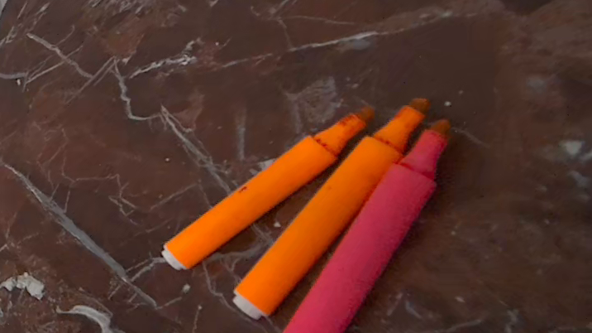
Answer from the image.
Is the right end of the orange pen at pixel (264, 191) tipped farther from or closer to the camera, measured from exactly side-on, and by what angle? 9° closer to the camera.
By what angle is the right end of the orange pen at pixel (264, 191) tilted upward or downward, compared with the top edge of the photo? 37° upward.
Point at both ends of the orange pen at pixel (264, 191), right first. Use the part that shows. (374, 110) and (168, 263)
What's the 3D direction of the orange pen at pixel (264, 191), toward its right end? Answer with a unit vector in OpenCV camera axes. x=0.72, y=-0.68, z=-0.11
